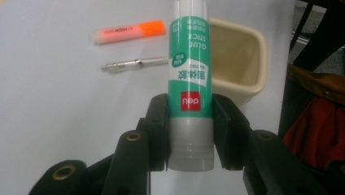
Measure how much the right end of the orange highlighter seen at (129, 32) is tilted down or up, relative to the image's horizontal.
up by 9°
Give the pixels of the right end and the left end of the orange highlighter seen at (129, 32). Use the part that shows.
(164, 26) and (92, 38)
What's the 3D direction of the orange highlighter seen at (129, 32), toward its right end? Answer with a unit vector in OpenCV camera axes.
[0.95, -0.24, 0.22]
